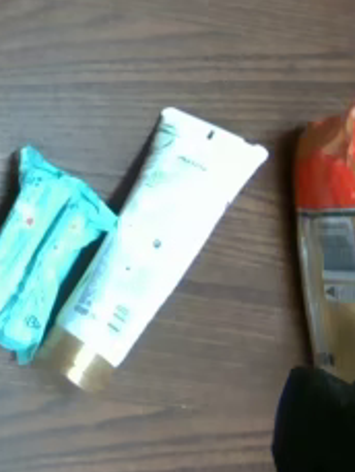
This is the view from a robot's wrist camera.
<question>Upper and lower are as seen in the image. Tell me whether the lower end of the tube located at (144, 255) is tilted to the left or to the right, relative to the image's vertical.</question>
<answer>left</answer>
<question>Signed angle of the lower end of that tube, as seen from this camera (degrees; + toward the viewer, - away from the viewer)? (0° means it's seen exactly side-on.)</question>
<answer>19</answer>
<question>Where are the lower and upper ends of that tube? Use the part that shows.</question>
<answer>(66, 377) and (224, 128)</answer>
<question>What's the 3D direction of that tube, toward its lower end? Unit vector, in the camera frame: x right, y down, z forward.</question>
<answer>(-0.48, 0.80, -0.36)</answer>
